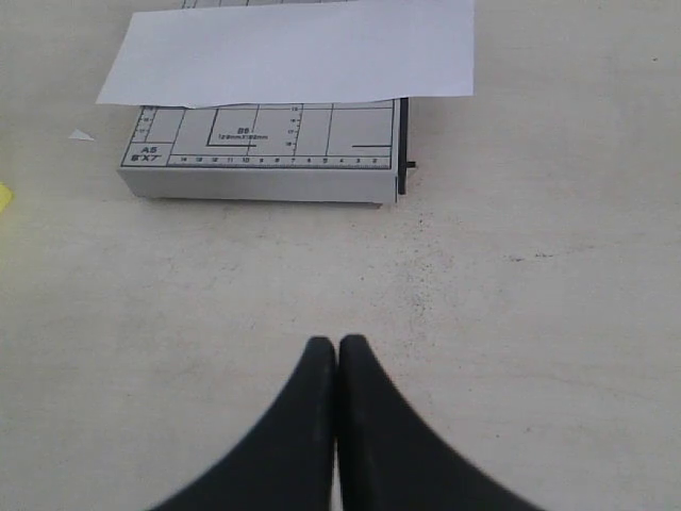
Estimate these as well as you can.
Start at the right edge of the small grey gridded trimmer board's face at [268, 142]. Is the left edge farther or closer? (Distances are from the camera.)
farther

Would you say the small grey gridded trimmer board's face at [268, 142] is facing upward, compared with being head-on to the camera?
yes

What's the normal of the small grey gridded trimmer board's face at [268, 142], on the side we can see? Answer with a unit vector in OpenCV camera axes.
[-0.11, -0.48, -0.87]

